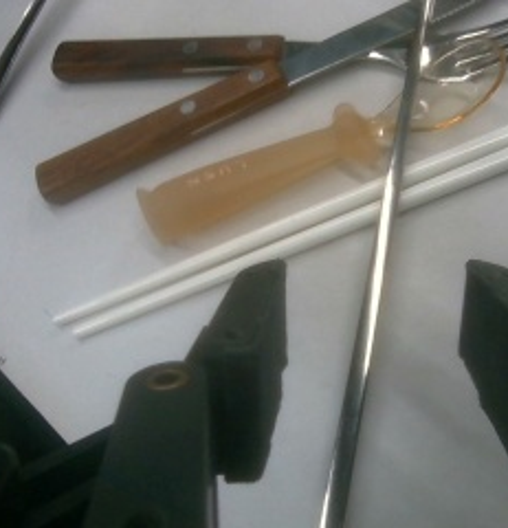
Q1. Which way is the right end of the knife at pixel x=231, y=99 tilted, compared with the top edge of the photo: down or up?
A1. Up

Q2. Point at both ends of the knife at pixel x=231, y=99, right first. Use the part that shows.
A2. x=419, y=11 and x=39, y=190

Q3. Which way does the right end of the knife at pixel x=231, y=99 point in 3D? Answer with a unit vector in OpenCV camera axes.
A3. [0.89, -0.45, -0.06]

